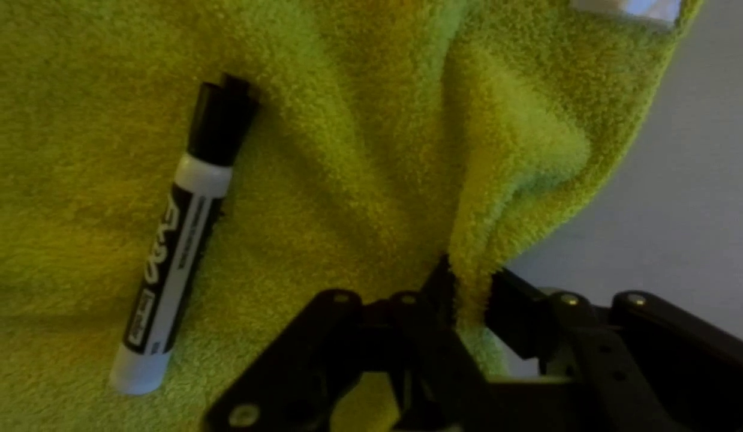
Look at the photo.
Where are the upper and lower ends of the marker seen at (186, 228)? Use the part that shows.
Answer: (237, 78) and (129, 394)
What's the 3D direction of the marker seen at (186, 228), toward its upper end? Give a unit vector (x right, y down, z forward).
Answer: x=0.40, y=-0.88, z=-0.26
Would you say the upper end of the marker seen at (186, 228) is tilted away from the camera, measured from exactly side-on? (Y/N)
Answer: N
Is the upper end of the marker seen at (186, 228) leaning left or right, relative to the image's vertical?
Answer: right
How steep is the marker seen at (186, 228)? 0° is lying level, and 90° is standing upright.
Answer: 0 degrees
